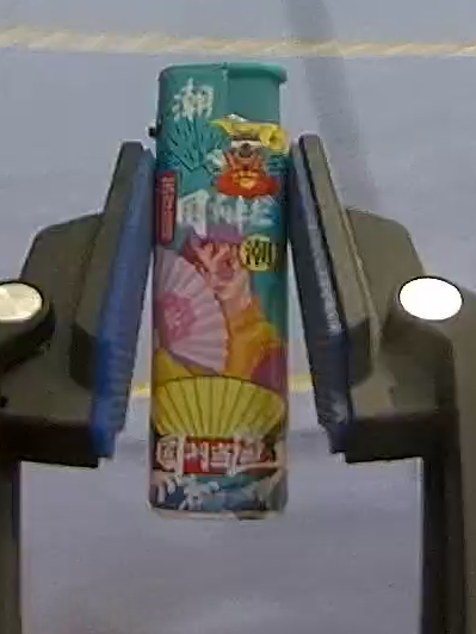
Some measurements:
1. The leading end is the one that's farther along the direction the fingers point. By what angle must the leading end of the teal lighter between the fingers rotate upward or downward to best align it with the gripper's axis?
Turn it down by 47°.
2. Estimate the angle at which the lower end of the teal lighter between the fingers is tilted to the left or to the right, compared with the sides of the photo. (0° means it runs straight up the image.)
Left by 1°.
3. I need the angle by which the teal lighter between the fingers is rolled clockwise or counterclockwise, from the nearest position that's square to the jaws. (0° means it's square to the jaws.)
CW by 1°.
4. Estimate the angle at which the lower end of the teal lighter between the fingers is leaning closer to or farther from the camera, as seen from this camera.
Closer by 3°.
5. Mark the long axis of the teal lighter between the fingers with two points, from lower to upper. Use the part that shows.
(218, 518) and (225, 63)
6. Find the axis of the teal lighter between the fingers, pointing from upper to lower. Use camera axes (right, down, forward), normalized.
x=-0.01, y=1.00, z=-0.02
